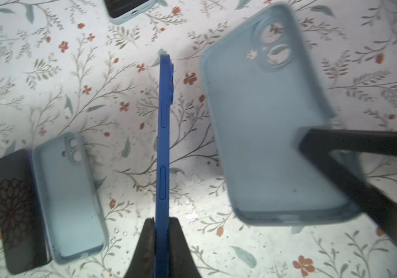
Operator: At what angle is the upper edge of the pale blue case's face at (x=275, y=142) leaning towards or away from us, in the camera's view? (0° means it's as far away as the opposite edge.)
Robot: away by 1 degree
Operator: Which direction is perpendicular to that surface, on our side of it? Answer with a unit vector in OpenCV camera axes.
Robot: [-0.06, -0.02, -1.00]
